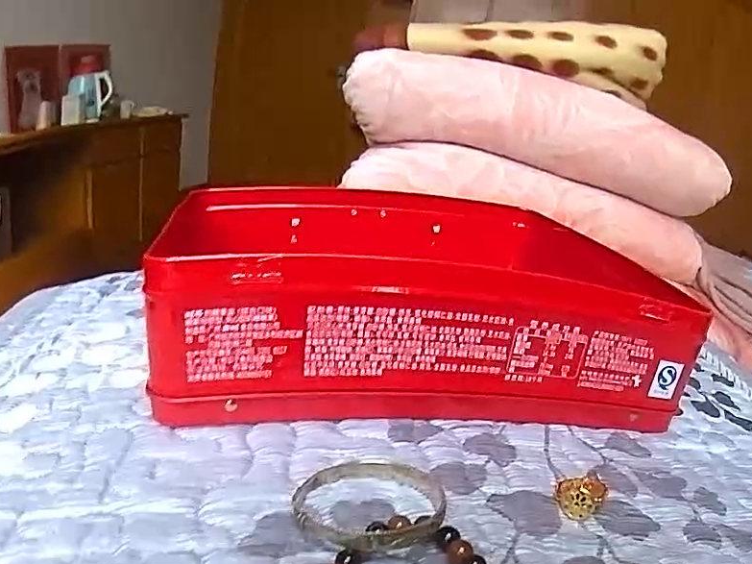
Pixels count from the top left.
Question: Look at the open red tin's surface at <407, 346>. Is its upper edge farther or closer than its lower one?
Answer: closer

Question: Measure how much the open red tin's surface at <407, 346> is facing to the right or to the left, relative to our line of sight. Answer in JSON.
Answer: {"direction": "right", "degrees": 15}

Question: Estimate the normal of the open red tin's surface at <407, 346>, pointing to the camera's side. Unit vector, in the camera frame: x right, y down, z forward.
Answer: (0.19, 0.27, -0.94)

